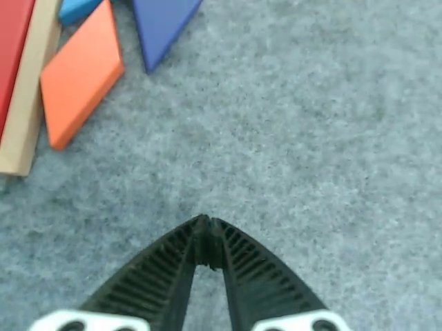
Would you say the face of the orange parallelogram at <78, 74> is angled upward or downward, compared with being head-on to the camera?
Upward
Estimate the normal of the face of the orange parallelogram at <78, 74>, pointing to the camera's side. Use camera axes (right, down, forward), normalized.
x=0.05, y=-0.20, z=-0.98
